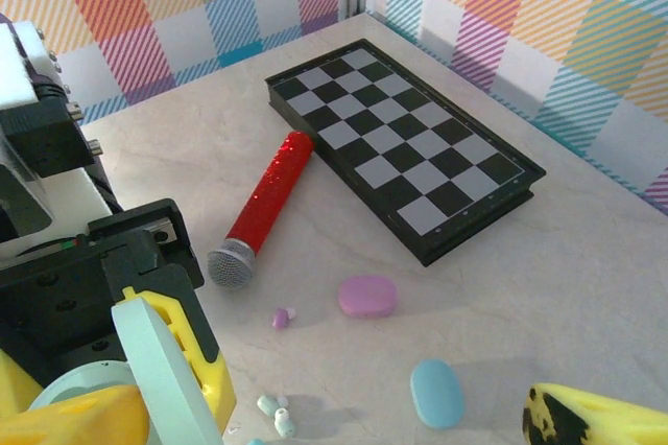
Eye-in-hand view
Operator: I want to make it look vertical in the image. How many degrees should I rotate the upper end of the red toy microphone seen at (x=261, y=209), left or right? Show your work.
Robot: Ends: upper (x=304, y=133); lower (x=219, y=285)
Result: turn it 29 degrees left
